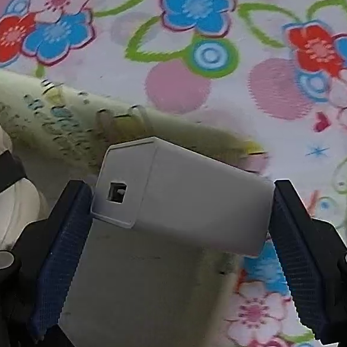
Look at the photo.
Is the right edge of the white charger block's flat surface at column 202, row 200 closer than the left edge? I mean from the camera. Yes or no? No
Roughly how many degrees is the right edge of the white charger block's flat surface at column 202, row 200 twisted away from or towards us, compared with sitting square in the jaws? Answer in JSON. {"direction": "away", "degrees": 28}
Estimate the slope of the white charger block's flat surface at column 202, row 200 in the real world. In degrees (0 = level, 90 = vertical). 37 degrees
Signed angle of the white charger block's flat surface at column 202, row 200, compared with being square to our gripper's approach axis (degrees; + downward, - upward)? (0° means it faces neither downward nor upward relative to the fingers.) -26
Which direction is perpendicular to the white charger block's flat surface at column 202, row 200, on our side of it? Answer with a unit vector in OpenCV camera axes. x=0.46, y=0.02, z=-0.89
